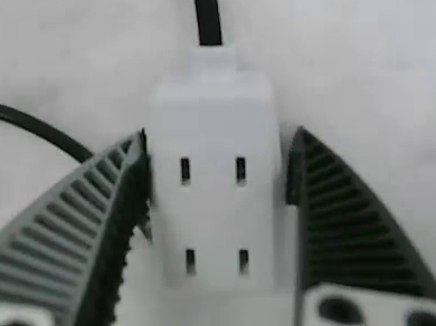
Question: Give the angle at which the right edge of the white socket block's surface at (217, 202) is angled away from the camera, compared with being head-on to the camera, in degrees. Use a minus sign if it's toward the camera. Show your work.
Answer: Normal (right, down, forward): (-0.03, 0.43, -0.90)
Result: -2

